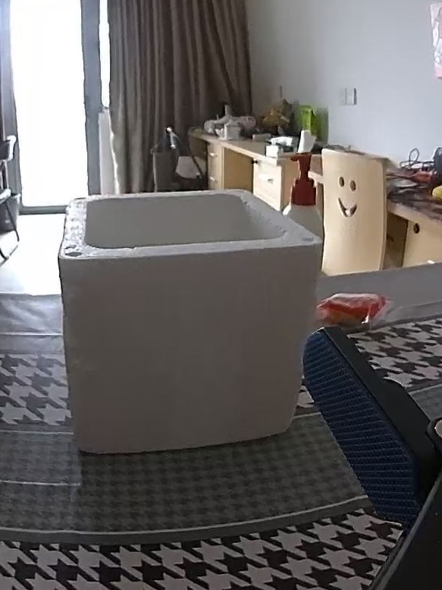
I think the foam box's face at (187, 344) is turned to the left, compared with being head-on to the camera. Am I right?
No
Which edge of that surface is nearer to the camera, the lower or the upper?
Upper
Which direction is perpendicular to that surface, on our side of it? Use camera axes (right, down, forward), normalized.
[0.26, 0.41, -0.87]
